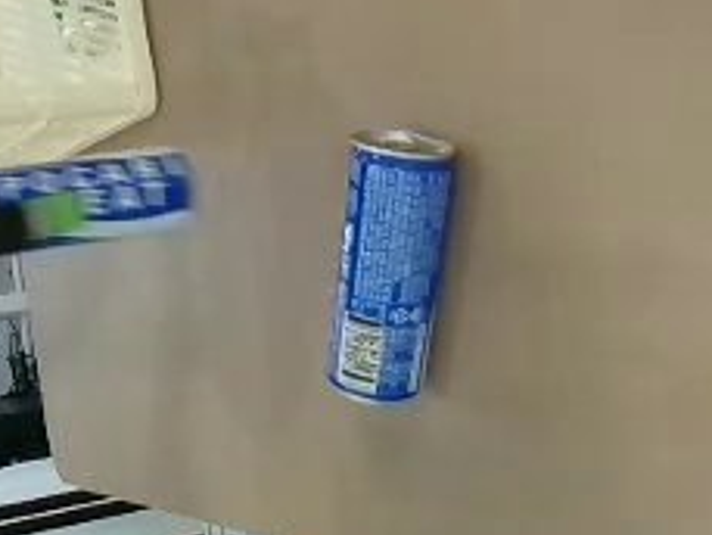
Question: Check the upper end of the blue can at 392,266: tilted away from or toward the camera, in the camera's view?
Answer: toward the camera

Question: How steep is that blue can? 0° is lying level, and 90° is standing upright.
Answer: 1°

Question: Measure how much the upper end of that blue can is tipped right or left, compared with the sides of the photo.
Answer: 8° right

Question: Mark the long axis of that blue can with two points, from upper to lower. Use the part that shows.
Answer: 409,130 and 372,402

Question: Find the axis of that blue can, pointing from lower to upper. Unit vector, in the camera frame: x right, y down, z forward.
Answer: x=0.12, y=-0.94, z=-0.32

